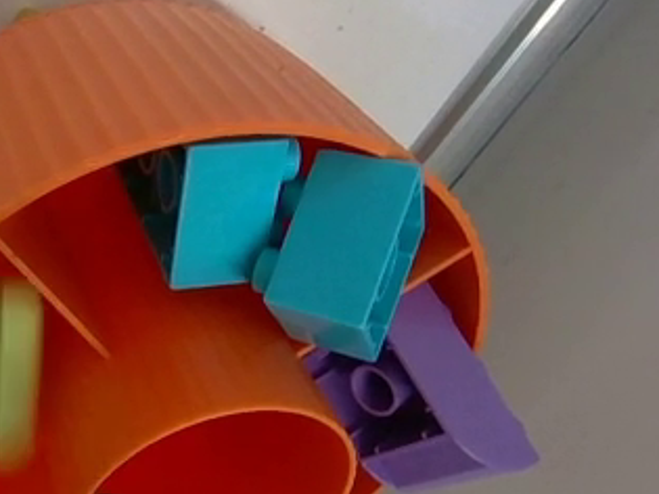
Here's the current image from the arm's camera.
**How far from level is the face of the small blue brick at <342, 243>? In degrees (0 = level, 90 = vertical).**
54°.

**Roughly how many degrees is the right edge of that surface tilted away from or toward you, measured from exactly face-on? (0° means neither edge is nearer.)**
Toward me by 5°.

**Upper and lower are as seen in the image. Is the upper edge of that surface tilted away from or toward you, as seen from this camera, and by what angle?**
Away from me by 7°.

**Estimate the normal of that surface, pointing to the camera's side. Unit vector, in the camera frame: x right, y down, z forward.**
[-0.09, -0.13, -0.99]

